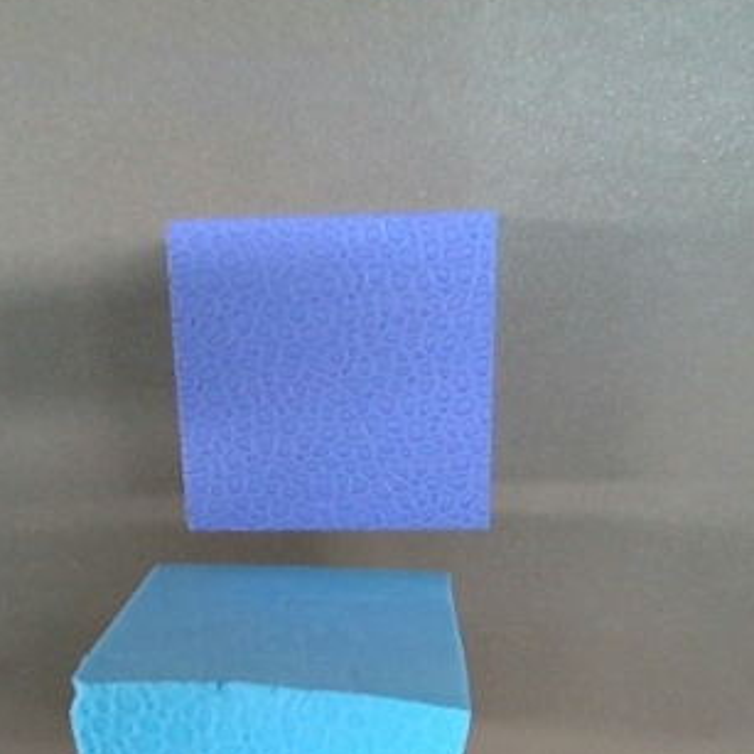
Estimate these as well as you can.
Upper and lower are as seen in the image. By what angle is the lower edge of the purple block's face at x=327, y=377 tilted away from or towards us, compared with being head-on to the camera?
Away from us by 10 degrees.
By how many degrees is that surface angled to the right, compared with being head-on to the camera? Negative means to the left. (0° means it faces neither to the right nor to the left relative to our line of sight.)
-5
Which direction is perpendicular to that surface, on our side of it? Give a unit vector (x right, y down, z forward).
[-0.04, 0.17, -0.99]
